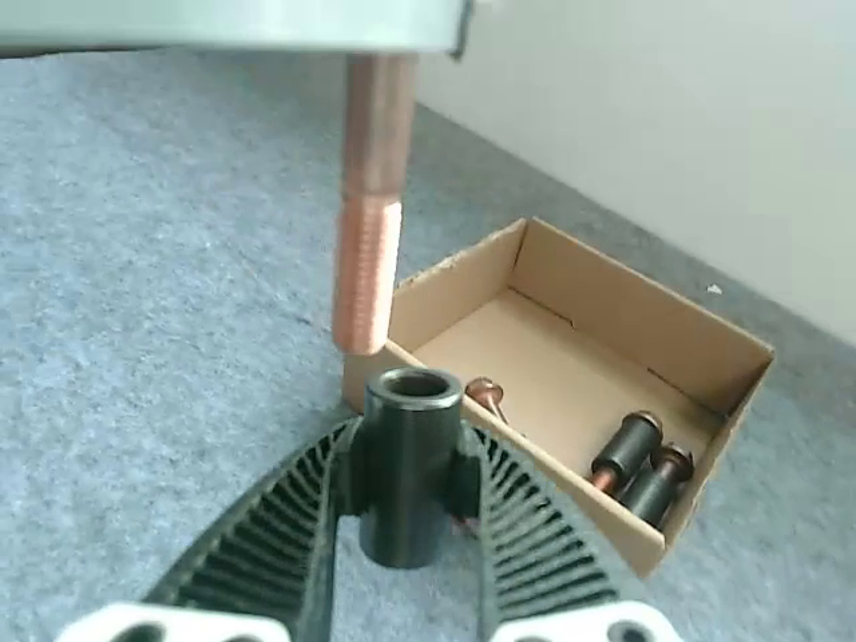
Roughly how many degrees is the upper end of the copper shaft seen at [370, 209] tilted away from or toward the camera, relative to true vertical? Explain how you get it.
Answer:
Ends: upper [386, 51]; lower [356, 354]
Axis, lower to upper (right, down, forward): [0.14, -0.89, -0.43]
Up: [0.16, -0.77, -0.62]
Result: Away by 13°
